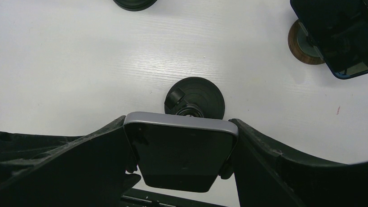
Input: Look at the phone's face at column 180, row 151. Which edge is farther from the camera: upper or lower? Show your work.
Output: Normal (right, down, forward): [-0.08, 0.71, -0.70]
Result: The lower edge
